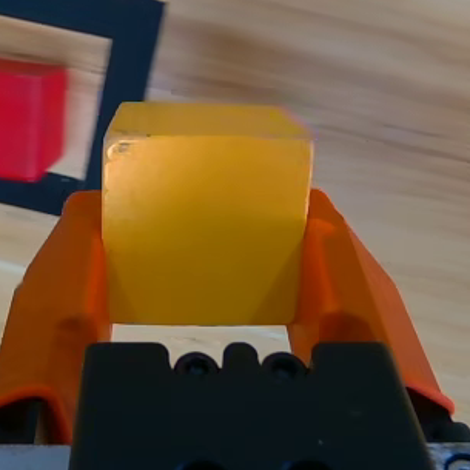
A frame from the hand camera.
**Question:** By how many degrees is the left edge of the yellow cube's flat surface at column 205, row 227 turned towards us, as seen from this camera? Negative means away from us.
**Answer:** 4

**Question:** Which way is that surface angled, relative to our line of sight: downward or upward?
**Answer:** Down

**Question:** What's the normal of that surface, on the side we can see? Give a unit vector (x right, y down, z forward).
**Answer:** x=0.10, y=0.38, z=-0.92

